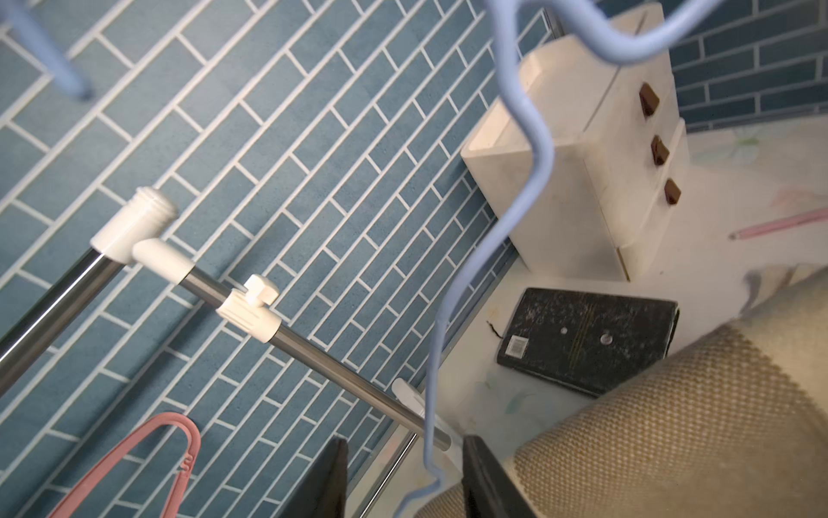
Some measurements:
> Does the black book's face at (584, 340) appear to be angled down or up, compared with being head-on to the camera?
up
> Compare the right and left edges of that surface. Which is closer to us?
right
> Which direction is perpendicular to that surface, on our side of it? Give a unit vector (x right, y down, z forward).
x=-0.61, y=-0.61, z=-0.50
